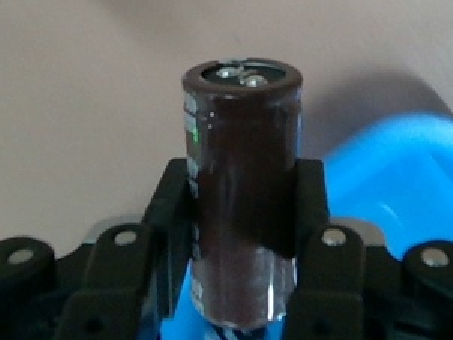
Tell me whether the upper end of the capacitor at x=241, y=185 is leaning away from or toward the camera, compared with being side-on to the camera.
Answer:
Toward.
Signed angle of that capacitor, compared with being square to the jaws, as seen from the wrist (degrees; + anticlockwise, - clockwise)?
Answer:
-3
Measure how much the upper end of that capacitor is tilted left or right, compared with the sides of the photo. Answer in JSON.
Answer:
{"direction": "right", "degrees": 1}
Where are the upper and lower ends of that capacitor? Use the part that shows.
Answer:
x=244, y=58 and x=238, y=328
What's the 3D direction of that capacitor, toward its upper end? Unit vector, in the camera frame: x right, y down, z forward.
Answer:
x=0.00, y=-0.89, z=-0.45
